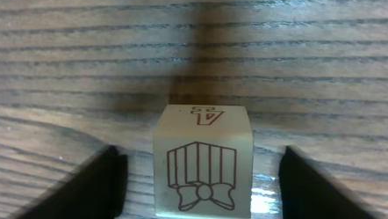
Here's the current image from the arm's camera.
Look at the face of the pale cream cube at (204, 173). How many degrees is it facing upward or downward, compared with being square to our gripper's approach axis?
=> upward by 17°
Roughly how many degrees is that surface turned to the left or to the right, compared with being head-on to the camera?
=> to the left by 3°
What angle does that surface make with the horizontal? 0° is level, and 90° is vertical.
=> 1°
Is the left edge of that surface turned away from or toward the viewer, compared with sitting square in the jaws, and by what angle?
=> away from the viewer by 5°
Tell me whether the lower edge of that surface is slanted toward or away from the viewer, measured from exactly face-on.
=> away from the viewer
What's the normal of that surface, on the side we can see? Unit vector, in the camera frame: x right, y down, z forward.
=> [-0.08, 0.31, -0.95]
